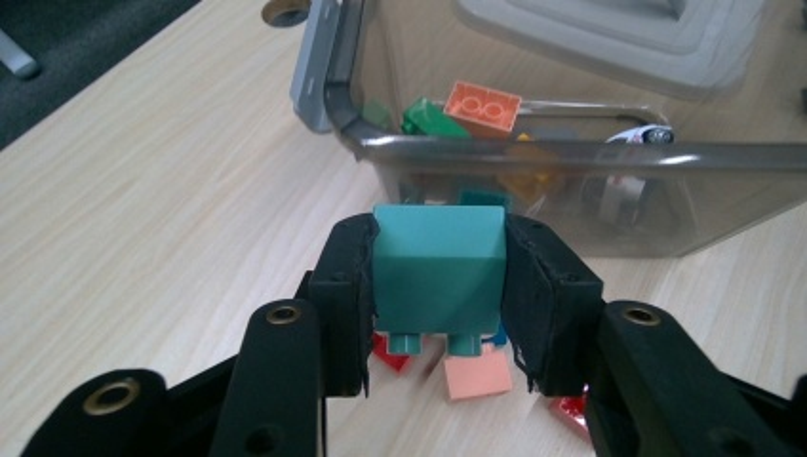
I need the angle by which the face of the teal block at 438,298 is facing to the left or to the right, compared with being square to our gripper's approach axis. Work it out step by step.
Normal (right, down, forward): x=-0.04, y=0.30, z=-0.95
Fingers: x=0.00, y=-0.30, z=0.95
Result: Left by 2°.

